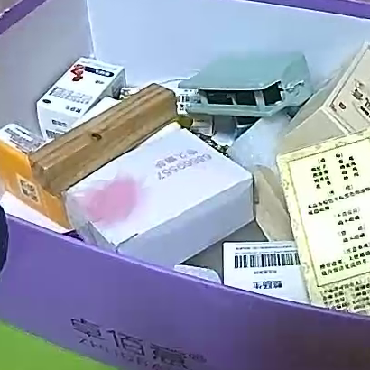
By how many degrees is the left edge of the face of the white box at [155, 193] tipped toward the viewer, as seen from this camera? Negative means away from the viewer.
-6
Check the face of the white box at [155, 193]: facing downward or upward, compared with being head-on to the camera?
Up
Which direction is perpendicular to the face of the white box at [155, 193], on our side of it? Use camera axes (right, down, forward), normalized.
x=-0.05, y=-0.62, z=-0.78
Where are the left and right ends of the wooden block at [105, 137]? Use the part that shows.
[36, 180] and [174, 93]
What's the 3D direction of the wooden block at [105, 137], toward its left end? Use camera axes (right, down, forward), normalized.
x=-0.75, y=0.56, z=-0.36
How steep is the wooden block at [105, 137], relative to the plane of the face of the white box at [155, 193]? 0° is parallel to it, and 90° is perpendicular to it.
1 degree
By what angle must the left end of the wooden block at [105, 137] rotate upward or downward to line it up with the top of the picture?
Turn it 32 degrees up
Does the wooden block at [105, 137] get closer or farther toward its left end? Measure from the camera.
Closer
